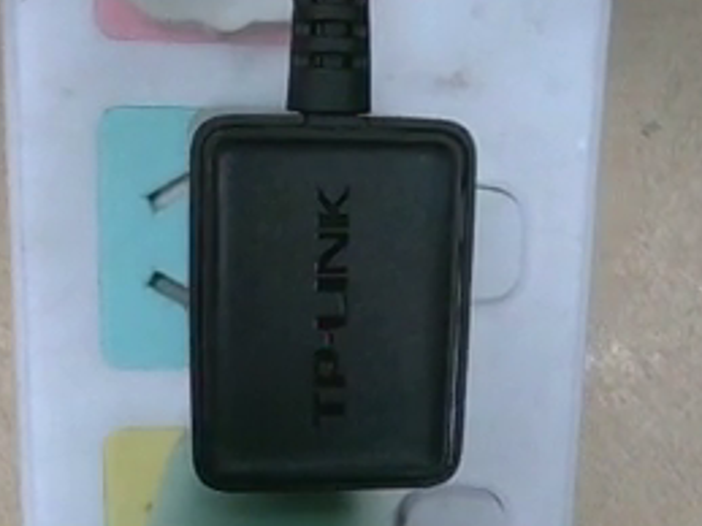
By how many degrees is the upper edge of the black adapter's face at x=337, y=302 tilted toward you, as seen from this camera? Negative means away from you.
8

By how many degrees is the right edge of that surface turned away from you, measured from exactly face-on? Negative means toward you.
5

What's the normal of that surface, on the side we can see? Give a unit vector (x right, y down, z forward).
[0.10, 0.11, -0.99]

